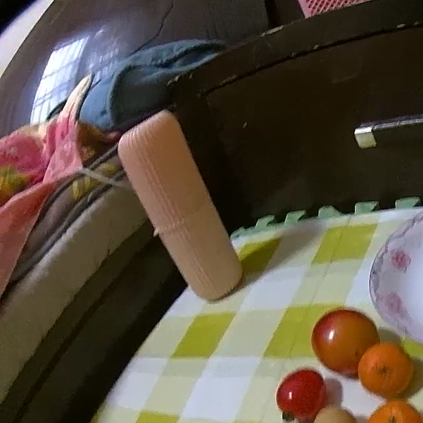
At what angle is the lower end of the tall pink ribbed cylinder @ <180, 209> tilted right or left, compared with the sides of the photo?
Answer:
26 degrees right.
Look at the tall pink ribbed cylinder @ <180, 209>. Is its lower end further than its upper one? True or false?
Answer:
True.
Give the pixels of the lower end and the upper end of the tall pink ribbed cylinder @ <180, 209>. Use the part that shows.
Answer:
<226, 296> and <142, 122>
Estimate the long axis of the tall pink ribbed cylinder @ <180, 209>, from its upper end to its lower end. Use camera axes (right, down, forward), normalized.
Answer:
(0.44, 0.85, 0.30)
